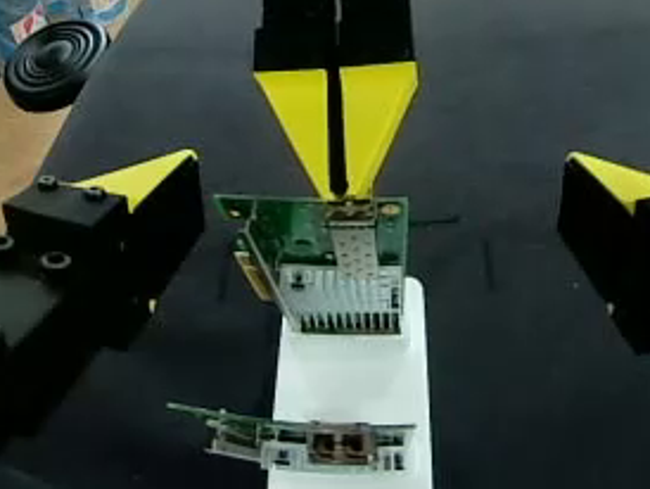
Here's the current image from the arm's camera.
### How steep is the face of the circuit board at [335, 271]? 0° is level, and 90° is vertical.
88°

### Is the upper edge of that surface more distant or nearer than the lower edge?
Nearer

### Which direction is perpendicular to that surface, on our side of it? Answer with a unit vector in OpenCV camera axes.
(-0.08, 0.87, -0.48)

